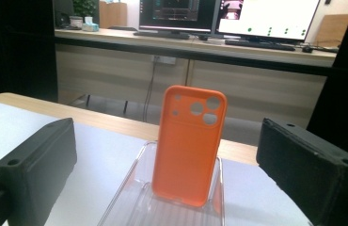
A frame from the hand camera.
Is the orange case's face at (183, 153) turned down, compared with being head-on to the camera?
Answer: yep
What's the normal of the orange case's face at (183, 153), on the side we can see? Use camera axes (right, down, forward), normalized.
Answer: [-0.12, 0.18, -0.98]
